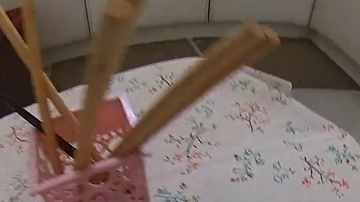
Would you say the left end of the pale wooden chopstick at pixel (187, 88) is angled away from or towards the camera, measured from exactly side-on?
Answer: away from the camera
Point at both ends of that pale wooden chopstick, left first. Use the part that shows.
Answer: (117, 157) and (264, 28)
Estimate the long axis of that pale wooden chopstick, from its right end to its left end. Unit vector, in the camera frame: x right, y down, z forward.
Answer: x=-0.53, y=0.50, z=0.69
